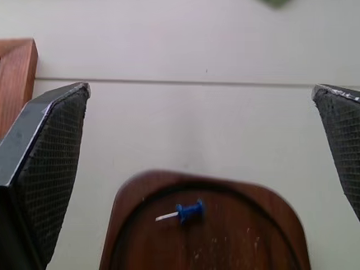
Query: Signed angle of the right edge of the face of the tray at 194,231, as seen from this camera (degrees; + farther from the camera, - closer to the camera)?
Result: 8
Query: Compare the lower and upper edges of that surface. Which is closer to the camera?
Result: the lower edge
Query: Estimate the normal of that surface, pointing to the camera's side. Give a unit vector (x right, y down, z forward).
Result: (0.09, -0.51, -0.85)
